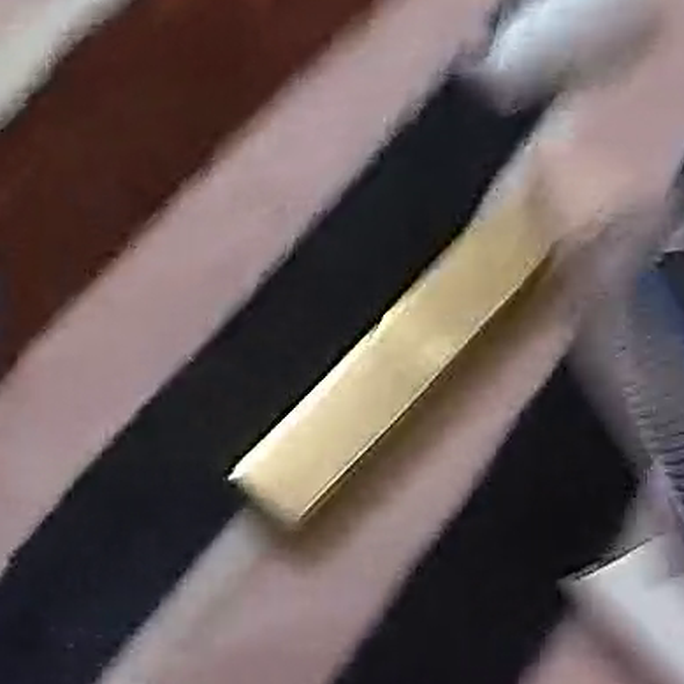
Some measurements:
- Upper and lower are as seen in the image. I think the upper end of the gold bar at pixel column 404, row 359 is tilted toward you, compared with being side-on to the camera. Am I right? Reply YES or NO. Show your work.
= Ends: upper column 544, row 200; lower column 258, row 511
Axis, lower to upper (right, down, forward): (0.62, -0.65, 0.44)
Result: NO
